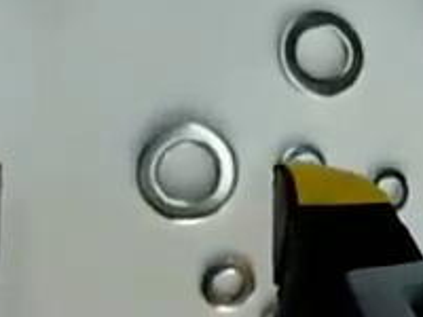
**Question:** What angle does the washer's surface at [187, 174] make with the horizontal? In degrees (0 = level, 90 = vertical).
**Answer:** 1°

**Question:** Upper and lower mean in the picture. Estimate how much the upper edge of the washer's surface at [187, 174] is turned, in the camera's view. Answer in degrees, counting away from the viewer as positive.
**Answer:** 4

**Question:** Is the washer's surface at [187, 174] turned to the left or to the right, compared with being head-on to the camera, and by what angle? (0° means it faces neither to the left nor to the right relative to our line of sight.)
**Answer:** right by 2°

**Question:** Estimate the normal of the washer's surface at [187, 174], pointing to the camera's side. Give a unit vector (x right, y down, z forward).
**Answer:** (0.08, -0.10, -0.99)

